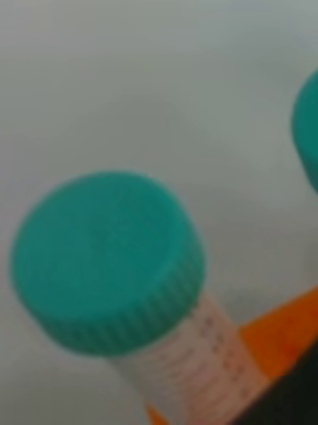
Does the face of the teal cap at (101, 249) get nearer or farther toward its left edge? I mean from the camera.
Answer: Farther.
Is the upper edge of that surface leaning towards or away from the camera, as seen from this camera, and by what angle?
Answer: Away from the camera by 28 degrees.
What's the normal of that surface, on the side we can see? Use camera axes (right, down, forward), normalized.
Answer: [-0.23, -0.48, -0.84]
